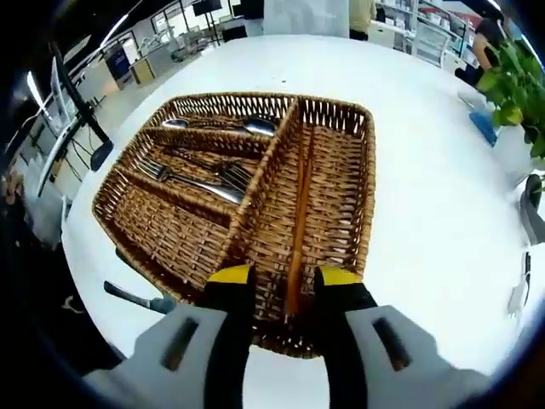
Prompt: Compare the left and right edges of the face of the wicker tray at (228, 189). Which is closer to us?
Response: Right

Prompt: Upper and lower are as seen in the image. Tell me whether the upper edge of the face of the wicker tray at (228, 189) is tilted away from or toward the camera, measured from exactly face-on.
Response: Away

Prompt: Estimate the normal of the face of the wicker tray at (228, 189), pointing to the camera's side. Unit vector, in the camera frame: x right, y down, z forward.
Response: (-0.14, -0.42, -0.90)

